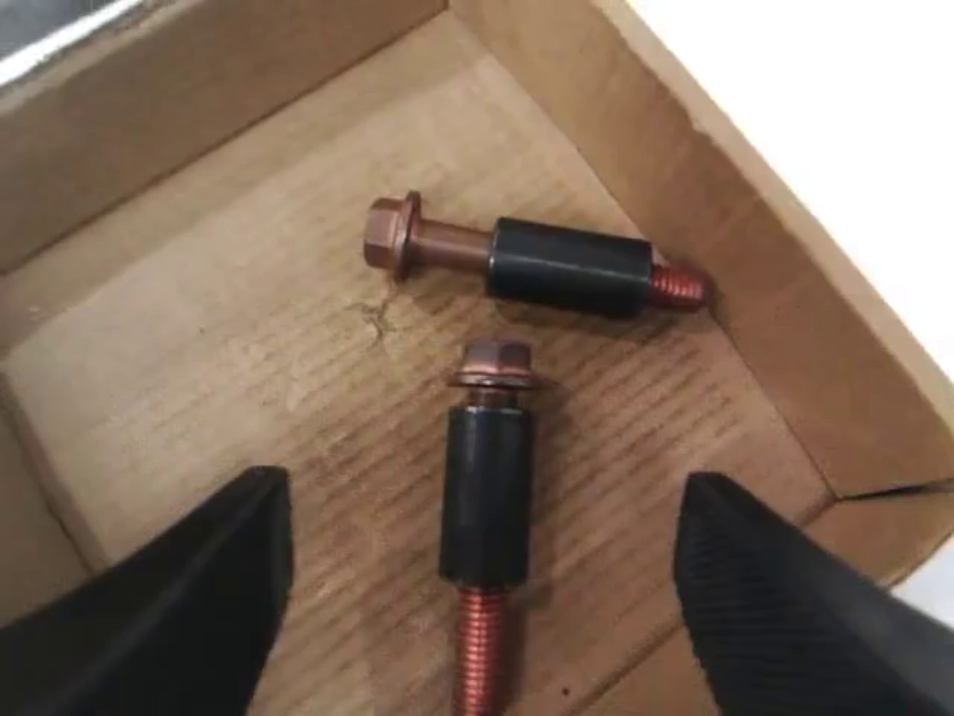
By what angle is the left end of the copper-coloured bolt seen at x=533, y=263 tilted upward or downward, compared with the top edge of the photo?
11 degrees up.
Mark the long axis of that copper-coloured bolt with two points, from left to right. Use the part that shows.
x=366, y=231 and x=706, y=296
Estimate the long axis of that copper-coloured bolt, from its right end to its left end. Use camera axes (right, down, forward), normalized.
x=-0.98, y=-0.19, z=0.03
